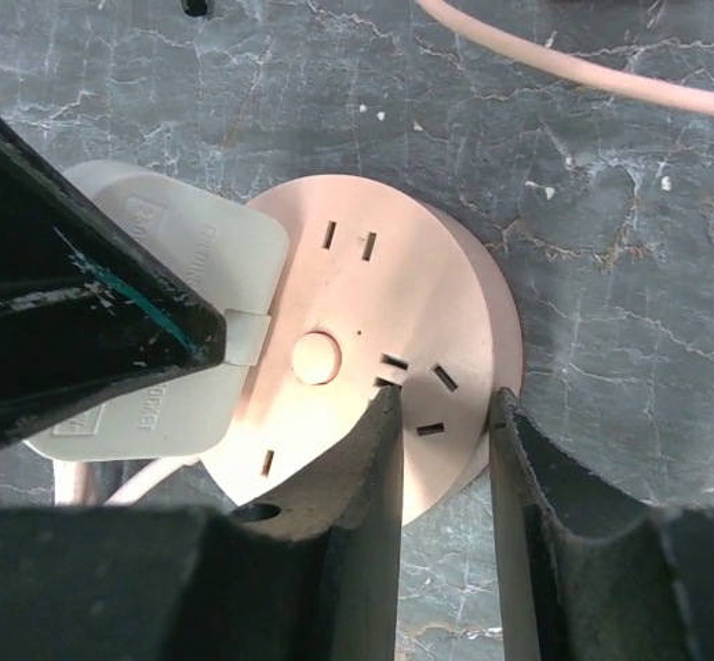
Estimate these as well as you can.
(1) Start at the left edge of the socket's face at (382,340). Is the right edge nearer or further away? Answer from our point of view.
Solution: Nearer.
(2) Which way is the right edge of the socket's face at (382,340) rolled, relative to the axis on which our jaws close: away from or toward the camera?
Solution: Toward.
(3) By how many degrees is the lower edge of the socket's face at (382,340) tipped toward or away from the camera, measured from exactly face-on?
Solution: Away by 1 degree.
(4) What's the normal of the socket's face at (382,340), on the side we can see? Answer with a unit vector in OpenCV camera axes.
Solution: [-0.46, 0.00, -0.89]
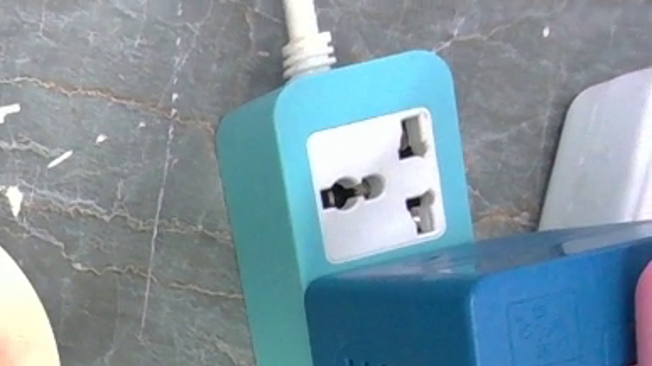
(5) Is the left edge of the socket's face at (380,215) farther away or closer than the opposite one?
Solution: Closer.
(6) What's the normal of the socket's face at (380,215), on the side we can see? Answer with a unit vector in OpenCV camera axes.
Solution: [0.54, -0.12, -0.83]
